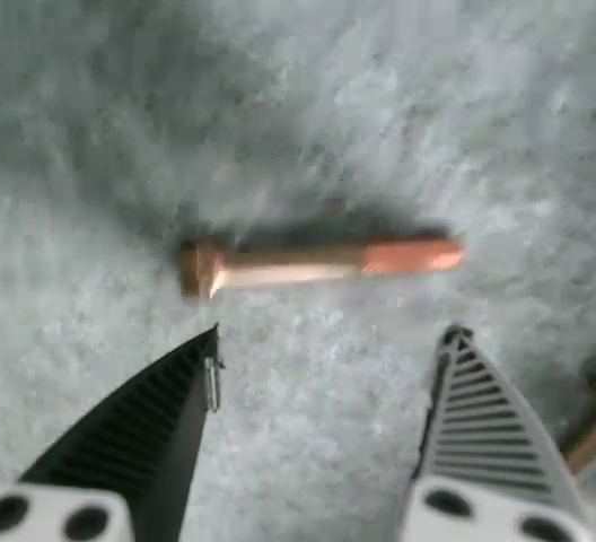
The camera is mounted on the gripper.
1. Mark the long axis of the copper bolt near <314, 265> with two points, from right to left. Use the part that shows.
<462, 254> and <180, 275>
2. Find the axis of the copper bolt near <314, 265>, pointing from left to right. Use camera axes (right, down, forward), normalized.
(0.99, -0.07, 0.11)
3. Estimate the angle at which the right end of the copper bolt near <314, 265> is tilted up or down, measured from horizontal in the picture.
up by 4°
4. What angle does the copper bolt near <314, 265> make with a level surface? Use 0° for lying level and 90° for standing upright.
1°
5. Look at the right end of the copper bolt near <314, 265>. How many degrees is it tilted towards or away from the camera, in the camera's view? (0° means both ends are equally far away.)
away from the camera by 9°
